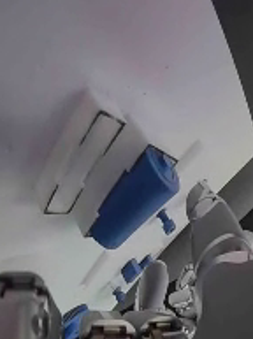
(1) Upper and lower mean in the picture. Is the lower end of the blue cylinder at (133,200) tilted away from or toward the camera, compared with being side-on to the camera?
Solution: Away from the camera.
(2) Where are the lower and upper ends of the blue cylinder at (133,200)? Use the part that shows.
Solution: (98,244) and (170,159)
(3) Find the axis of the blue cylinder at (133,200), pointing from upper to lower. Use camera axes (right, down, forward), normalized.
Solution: [-0.65, 0.65, 0.39]
